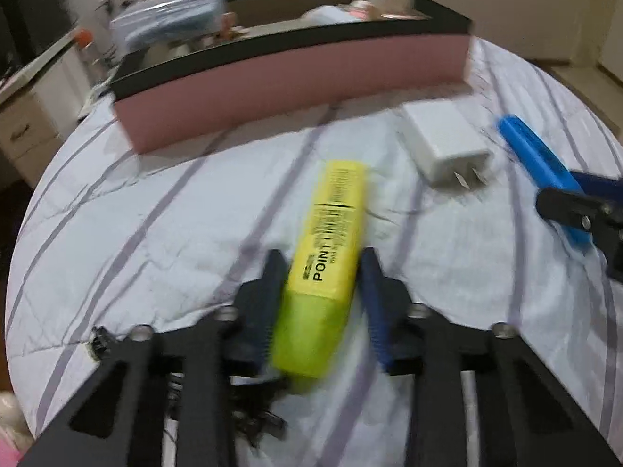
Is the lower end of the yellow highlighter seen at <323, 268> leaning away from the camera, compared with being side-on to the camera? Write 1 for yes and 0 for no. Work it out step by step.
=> Ends: lower <297, 375>; upper <348, 160>
Axis, upper to lower (right, down, forward): x=-0.23, y=0.85, z=-0.48
Result: 0
